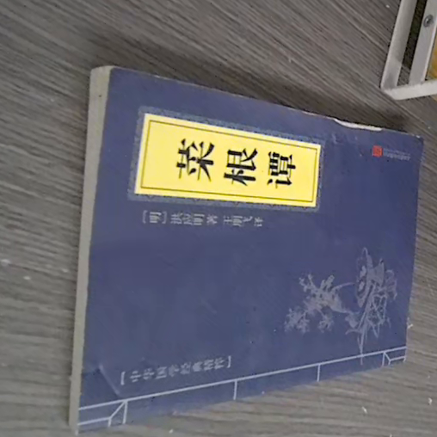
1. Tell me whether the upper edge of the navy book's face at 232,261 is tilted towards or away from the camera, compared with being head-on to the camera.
towards the camera
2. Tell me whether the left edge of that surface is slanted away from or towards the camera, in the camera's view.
towards the camera
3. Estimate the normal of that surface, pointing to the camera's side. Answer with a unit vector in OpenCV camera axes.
x=0.50, y=0.08, z=-0.86
